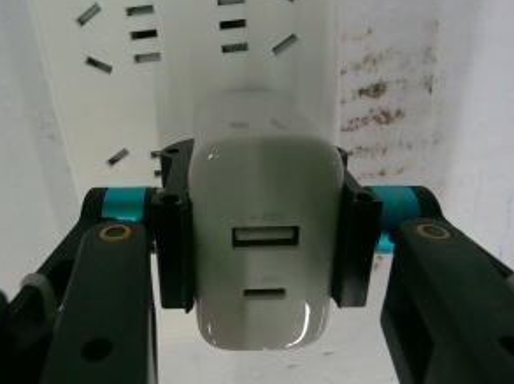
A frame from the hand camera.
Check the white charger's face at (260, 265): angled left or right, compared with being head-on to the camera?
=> Right
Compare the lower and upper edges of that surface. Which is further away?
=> Lower
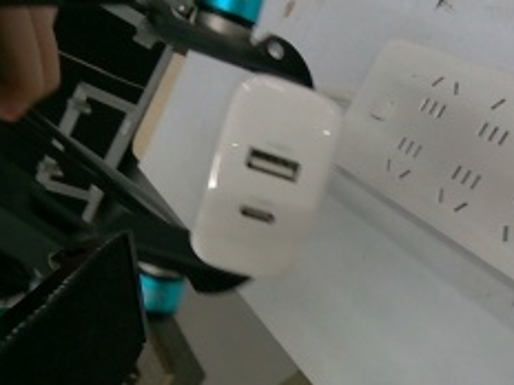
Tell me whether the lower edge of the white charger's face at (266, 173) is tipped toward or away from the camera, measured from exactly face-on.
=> Away
